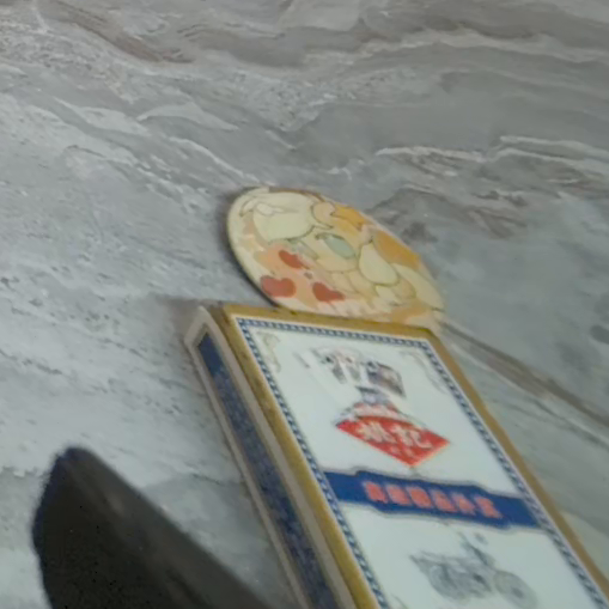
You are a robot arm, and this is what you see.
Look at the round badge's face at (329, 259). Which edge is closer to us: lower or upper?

lower

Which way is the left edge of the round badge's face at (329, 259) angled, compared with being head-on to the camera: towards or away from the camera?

towards

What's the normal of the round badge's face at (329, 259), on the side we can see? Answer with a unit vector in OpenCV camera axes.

(0.48, -0.59, -0.66)

